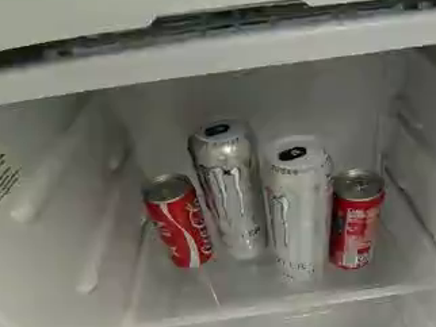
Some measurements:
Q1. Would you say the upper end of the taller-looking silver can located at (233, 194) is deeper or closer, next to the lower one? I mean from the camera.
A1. closer

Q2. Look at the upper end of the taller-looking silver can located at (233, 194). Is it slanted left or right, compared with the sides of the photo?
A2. left

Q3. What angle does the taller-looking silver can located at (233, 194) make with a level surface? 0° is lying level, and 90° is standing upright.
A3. 88 deg

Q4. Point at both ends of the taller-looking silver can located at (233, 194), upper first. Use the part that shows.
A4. (217, 121) and (247, 259)

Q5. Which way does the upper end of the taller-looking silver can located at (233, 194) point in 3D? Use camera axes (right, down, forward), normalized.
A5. x=-0.19, y=-0.88, z=-0.43

